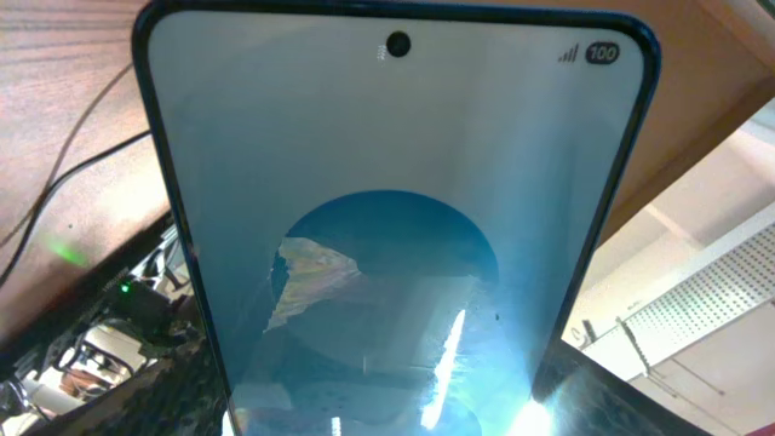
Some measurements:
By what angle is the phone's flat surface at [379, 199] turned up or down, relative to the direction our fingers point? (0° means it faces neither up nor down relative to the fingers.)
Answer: 2° down
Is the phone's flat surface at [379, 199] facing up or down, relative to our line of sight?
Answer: Down
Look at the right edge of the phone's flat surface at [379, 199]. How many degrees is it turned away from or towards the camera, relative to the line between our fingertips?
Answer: 0°
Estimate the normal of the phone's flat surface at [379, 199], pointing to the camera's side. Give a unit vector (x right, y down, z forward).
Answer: x=-0.01, y=0.47, z=-0.88
